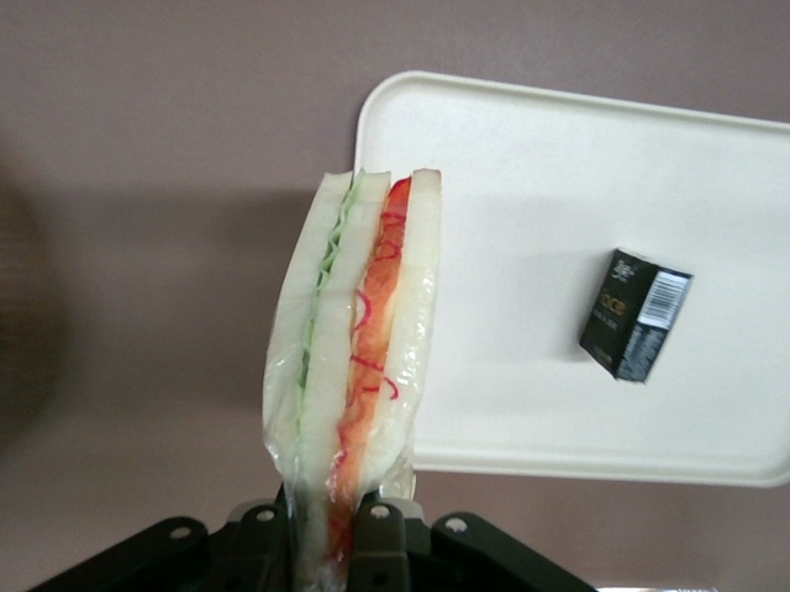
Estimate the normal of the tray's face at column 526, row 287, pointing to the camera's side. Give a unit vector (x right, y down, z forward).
[0.06, 0.30, -0.95]
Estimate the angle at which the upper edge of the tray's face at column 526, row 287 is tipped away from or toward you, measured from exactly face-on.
17° toward me.
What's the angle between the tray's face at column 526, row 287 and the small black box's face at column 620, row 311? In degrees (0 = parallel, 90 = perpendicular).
89°.
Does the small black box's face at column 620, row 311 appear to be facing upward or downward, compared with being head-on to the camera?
Upward.
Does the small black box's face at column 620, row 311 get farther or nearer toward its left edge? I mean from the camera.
Farther.
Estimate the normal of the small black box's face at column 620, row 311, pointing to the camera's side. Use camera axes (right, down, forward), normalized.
[-0.97, -0.19, -0.14]
